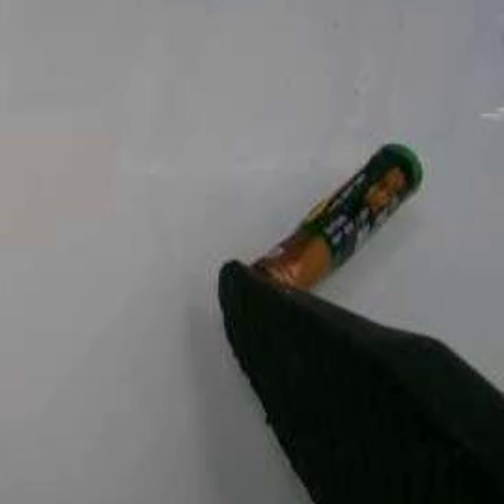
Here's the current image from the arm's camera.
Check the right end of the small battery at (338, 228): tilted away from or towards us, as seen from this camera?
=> Away
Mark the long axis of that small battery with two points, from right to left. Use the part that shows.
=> (416, 154) and (270, 293)
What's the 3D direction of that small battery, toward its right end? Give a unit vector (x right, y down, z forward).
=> (0.60, -0.47, 0.65)
